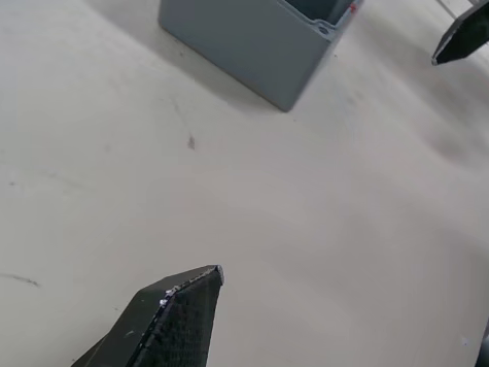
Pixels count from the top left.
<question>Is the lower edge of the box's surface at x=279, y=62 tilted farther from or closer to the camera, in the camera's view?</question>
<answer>farther from the camera</answer>
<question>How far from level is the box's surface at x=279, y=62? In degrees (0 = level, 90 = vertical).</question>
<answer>86 degrees</answer>
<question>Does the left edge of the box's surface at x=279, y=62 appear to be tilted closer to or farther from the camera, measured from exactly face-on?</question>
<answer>farther from the camera</answer>
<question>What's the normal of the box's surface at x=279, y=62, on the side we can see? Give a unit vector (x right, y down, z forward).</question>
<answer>x=-0.34, y=0.61, z=-0.72</answer>
